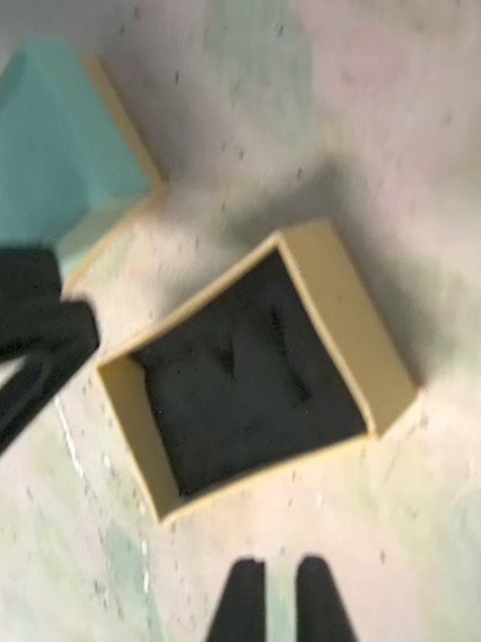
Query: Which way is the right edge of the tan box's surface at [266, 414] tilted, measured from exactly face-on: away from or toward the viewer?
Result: Toward
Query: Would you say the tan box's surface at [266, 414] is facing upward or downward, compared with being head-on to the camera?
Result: Down
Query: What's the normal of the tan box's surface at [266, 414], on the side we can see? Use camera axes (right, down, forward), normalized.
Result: [-0.61, 0.26, -0.75]
